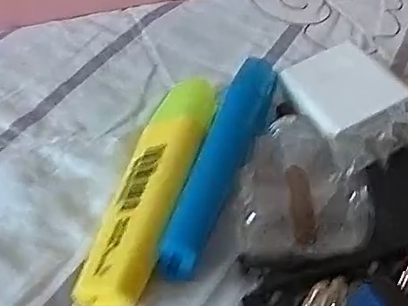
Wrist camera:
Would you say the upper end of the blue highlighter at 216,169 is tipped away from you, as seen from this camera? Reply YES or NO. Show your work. Ends: upper 265,60; lower 164,277
Axis, lower to upper (right, down, forward): x=0.34, y=-0.68, z=0.65
Result: YES
